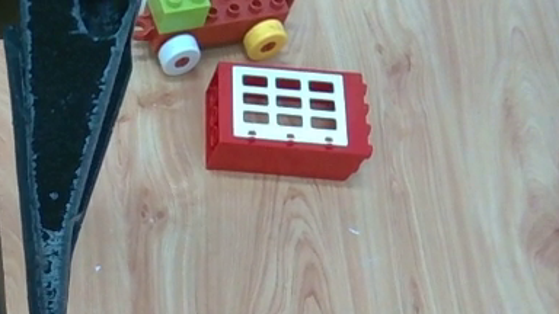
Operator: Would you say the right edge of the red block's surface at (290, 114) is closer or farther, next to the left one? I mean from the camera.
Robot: Farther.
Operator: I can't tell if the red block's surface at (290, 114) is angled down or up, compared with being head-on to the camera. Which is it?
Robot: Up.
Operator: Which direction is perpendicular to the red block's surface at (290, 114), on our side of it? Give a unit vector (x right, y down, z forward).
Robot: [0.36, -0.51, -0.78]
